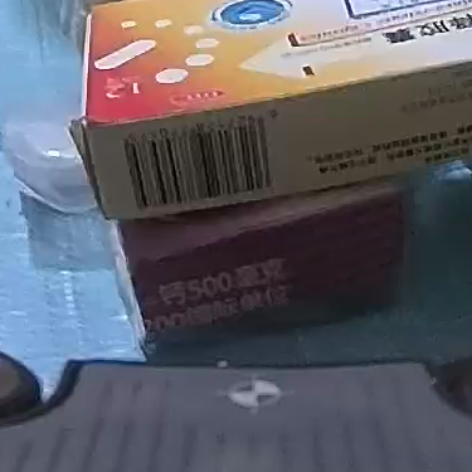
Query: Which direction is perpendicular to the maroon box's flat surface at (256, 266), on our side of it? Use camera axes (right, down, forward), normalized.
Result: x=0.27, y=0.52, z=-0.81
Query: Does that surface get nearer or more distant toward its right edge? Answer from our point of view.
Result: More distant
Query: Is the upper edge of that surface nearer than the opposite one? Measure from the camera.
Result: Yes
